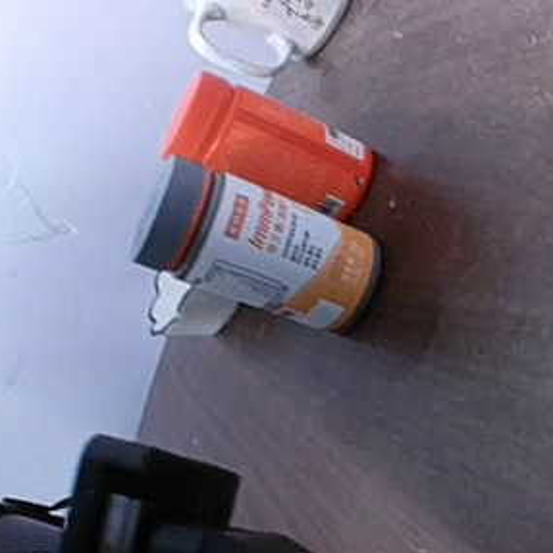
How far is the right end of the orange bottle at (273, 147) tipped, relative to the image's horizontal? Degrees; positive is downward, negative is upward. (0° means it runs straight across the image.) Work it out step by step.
Ends: right (366, 190); left (178, 108)
Result: 24
